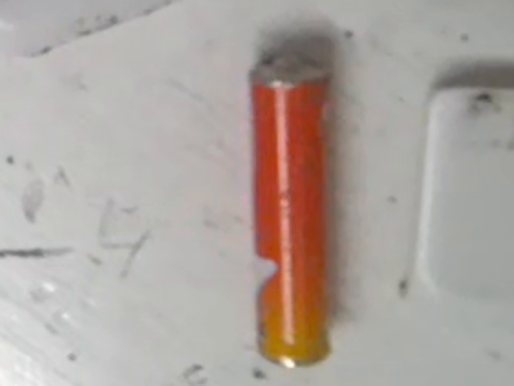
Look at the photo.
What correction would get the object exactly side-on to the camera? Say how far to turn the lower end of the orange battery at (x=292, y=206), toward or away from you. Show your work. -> Ends: lower (x=299, y=365); upper (x=285, y=48)
Axis, upper to lower (right, down, forward): (0.04, 0.94, 0.35)
Result: Turn it 21 deg toward me.
